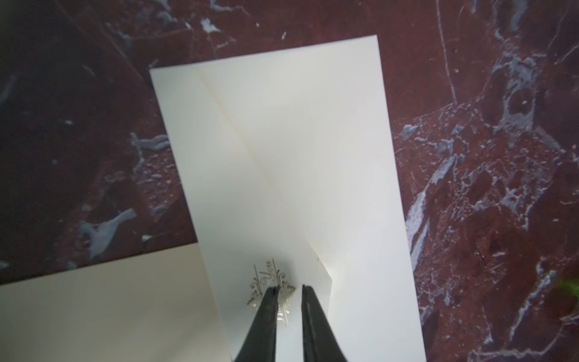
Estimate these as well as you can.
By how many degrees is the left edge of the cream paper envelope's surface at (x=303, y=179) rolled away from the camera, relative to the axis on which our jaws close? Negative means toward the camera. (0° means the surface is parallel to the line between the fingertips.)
-11
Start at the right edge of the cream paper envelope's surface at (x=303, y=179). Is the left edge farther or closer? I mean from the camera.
Closer.
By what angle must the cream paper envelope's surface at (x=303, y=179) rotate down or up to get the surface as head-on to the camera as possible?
Turn it 5° up.
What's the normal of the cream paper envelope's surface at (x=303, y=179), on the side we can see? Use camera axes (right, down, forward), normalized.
(0.19, 0.08, -0.98)
